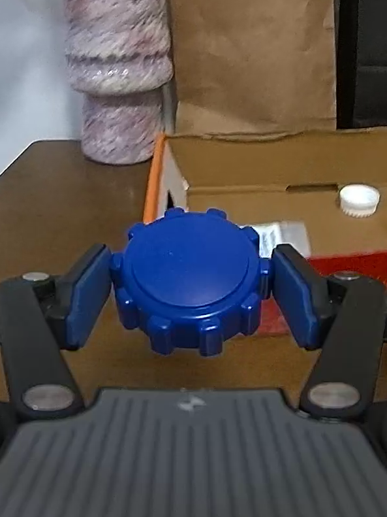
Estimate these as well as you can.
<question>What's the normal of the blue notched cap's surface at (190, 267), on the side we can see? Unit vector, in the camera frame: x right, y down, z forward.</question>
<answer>(-0.06, -0.62, -0.78)</answer>
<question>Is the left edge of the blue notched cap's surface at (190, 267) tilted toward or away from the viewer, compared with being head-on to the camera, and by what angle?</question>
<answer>5° away</answer>
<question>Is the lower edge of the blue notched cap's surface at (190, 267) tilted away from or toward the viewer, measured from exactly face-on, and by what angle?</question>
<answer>38° toward</answer>
